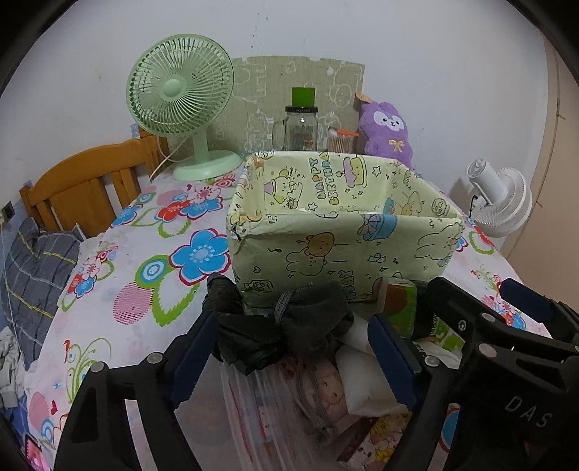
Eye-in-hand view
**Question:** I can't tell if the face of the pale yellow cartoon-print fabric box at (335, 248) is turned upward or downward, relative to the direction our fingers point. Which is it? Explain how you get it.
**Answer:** Normal (right, down, forward): x=0.08, y=0.61, z=-0.78
Fingers: x=0.00, y=-0.19, z=0.98
Result: Down.

